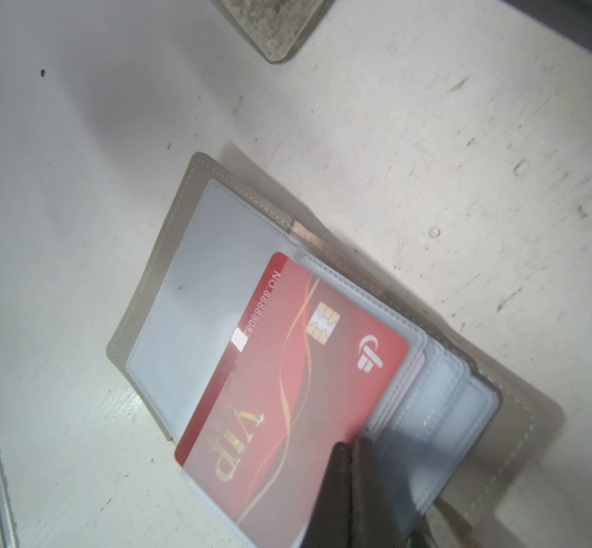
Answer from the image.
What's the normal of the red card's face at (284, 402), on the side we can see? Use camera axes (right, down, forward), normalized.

[-0.50, -0.09, -0.86]

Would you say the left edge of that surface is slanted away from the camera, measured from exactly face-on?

Yep

